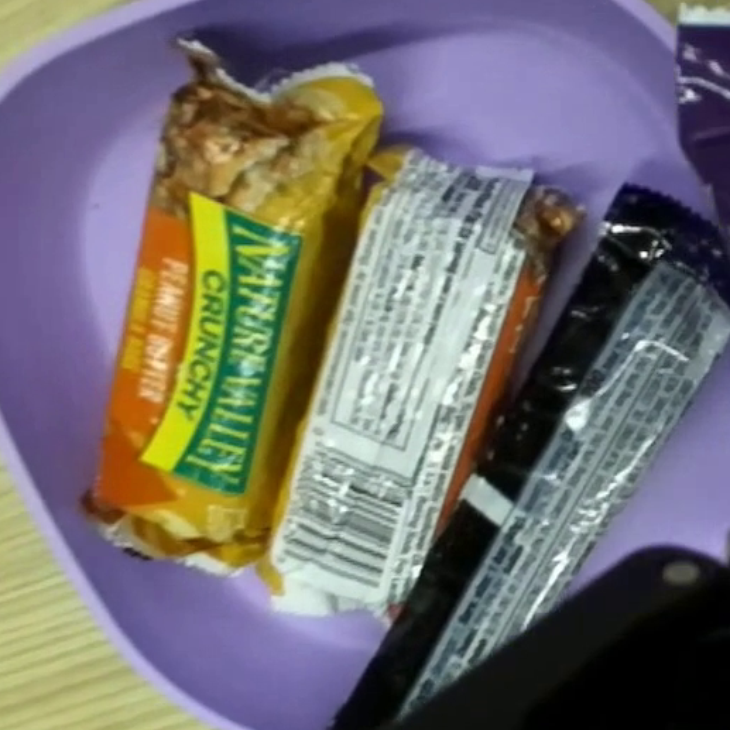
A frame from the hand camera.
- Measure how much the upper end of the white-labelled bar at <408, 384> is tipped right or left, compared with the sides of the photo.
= right by 19°
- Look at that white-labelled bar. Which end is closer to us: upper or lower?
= the upper end
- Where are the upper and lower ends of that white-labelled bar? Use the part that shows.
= <488, 155> and <324, 622>
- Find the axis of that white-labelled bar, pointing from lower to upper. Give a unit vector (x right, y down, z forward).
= [0.29, -0.89, -0.35]
